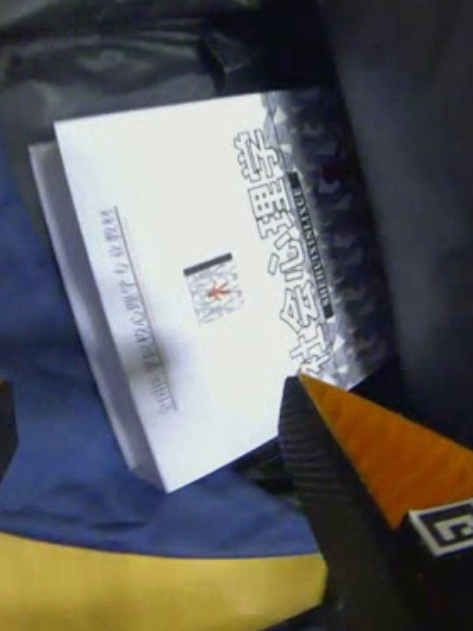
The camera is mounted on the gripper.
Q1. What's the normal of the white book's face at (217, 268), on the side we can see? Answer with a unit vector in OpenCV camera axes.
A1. (0.59, 0.13, -0.80)

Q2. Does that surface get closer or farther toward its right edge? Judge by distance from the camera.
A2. Farther

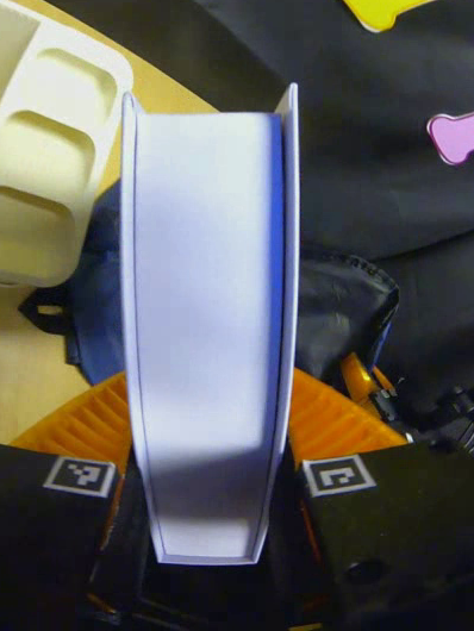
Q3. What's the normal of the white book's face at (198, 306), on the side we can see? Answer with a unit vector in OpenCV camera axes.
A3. (0.10, 0.27, -0.96)

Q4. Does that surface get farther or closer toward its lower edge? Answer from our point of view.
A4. Farther

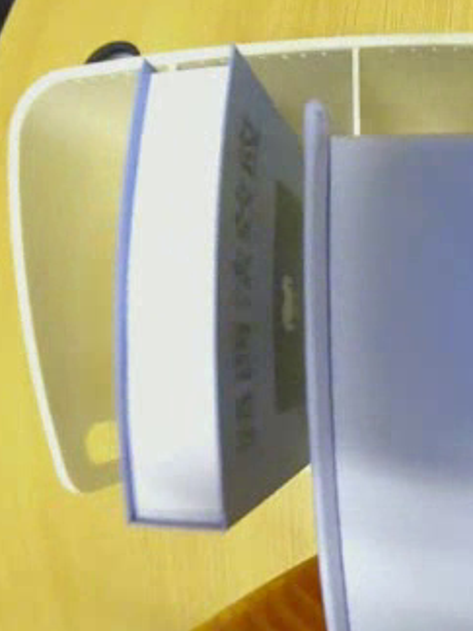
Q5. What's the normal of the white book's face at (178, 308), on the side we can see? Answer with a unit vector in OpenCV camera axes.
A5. (-0.25, -0.12, -0.96)

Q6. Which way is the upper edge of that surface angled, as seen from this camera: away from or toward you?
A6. Away

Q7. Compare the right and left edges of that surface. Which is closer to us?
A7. Right

